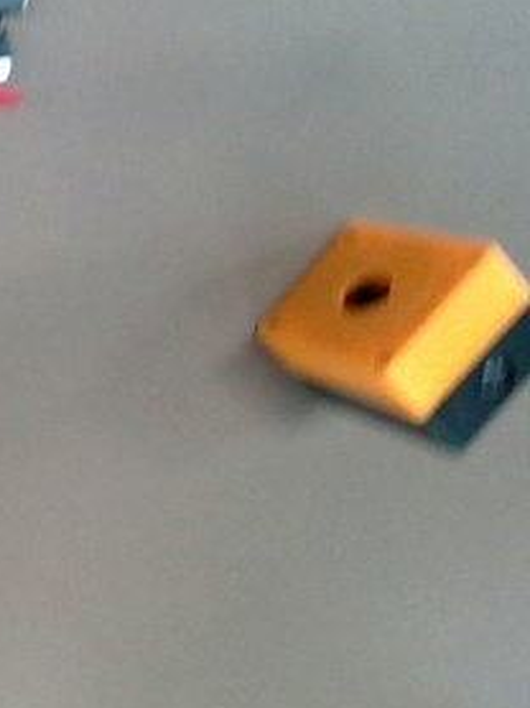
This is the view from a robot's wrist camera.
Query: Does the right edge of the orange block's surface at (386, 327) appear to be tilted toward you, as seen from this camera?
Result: Yes.
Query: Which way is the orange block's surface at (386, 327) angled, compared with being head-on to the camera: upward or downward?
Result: Up.
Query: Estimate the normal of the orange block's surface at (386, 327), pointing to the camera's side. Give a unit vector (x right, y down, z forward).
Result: x=-0.50, y=-0.56, z=-0.66
